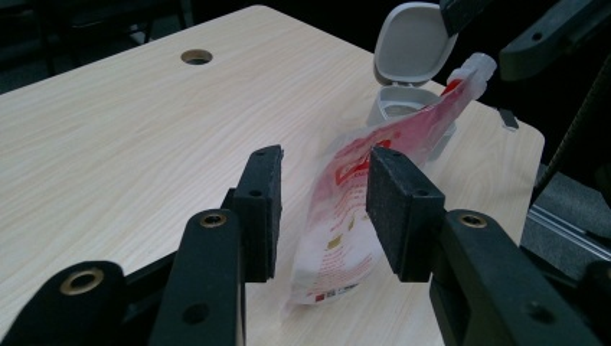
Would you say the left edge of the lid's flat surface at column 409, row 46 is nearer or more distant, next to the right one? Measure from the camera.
Nearer.
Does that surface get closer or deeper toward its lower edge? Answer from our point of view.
Deeper.
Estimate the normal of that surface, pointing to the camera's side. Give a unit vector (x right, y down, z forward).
[0.13, 0.74, -0.66]
